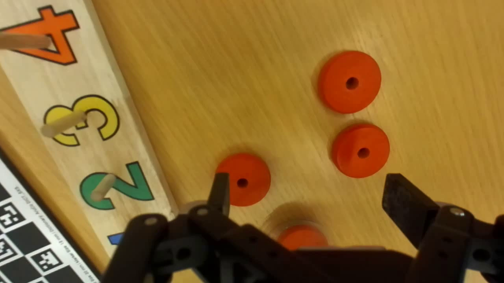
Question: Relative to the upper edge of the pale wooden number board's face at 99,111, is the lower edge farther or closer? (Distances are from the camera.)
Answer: farther

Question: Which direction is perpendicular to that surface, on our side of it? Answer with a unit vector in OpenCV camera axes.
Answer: [0.09, 0.34, -0.93]

